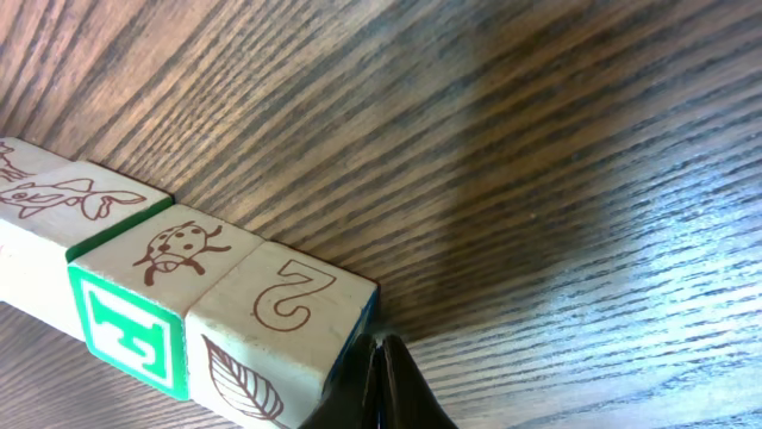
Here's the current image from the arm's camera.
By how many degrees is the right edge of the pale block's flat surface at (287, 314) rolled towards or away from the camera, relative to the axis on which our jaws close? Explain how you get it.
Normal (right, down, forward): (0.16, -0.82, -0.55)
Line between the fingertips: (1.00, 0.01, 0.00)
Result: Away from the camera by 9°
